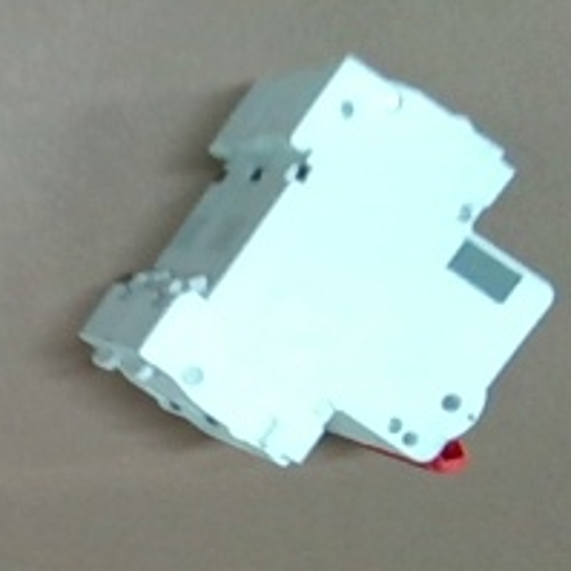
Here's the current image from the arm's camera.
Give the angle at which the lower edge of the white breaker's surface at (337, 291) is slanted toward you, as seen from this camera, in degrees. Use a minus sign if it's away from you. -5
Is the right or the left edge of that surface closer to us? the left edge
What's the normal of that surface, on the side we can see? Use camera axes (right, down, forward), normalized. (0.48, 0.07, -0.87)
